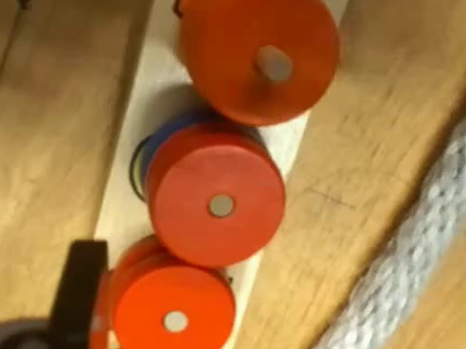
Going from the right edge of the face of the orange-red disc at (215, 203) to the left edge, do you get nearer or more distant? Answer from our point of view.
nearer
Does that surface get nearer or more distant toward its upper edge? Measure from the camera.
nearer
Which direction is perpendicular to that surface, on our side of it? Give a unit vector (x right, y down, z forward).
x=0.19, y=0.37, z=-0.91
